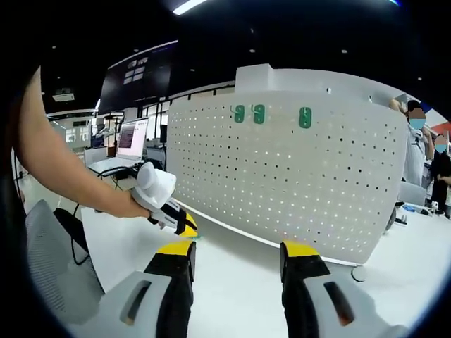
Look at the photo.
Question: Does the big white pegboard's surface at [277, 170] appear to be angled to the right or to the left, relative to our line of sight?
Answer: left

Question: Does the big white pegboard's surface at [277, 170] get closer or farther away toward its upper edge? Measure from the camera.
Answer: closer

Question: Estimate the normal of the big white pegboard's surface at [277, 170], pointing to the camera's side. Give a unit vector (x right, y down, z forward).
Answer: [-0.59, 0.14, -0.80]

